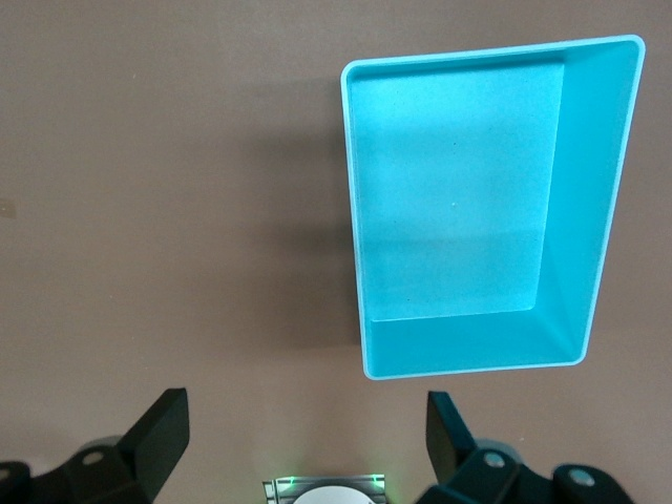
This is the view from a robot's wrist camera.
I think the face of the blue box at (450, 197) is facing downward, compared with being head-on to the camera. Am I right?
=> yes
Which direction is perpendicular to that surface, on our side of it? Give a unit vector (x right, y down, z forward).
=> (-0.01, 0.39, -0.92)
